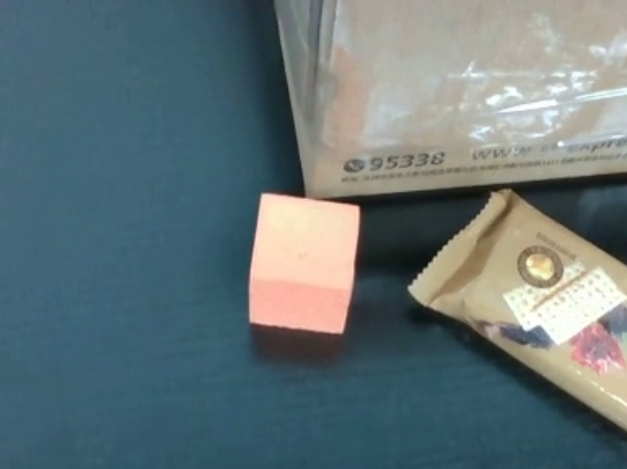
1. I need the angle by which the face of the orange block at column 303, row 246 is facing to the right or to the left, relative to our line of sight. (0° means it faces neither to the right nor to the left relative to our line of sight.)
Right by 3°.
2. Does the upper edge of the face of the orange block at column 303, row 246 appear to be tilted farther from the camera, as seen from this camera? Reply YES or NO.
YES
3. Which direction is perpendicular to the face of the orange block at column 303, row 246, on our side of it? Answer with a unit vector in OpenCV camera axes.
x=0.06, y=-0.52, z=-0.85
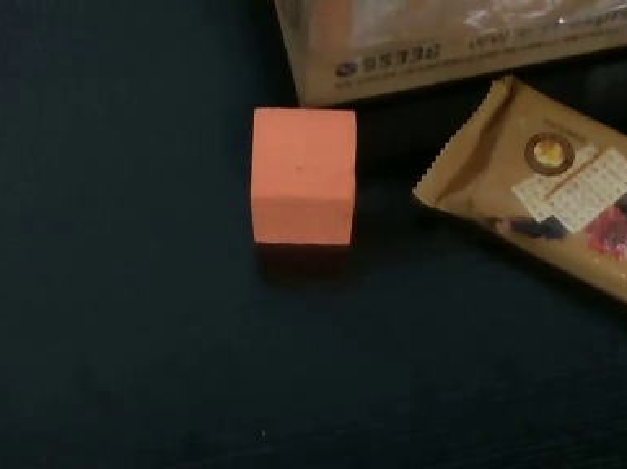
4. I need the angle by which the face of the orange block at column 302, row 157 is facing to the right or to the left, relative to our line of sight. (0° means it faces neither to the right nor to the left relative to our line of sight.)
Left by 1°.
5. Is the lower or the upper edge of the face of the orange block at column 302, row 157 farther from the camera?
Upper.
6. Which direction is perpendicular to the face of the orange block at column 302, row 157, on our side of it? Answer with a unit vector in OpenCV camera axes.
x=0.00, y=-0.45, z=-0.89
